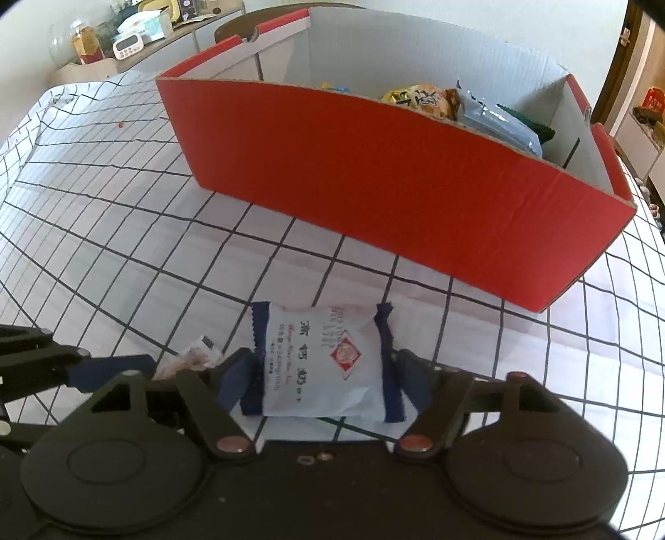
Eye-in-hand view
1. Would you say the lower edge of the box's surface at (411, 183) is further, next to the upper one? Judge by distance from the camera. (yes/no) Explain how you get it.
Normal (right, down, forward): x=-0.44, y=0.81, z=-0.38
Result: yes
